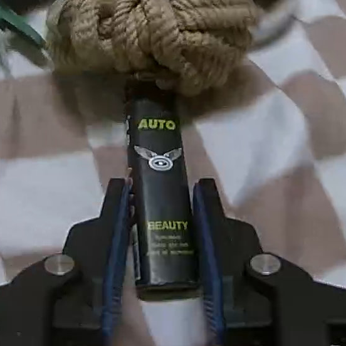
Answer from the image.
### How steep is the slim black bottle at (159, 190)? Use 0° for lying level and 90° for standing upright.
2°

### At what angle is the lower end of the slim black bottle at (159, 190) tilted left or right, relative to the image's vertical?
Right by 6°

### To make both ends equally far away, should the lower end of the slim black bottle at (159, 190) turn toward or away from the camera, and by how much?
Turn it away from the camera by 21°

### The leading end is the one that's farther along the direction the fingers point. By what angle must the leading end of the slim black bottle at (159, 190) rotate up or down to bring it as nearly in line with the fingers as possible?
Turn it down by 41°

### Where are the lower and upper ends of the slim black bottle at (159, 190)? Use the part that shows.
(171, 300) and (147, 78)

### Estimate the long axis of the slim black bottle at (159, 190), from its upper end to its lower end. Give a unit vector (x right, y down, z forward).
[0.12, 0.92, -0.37]

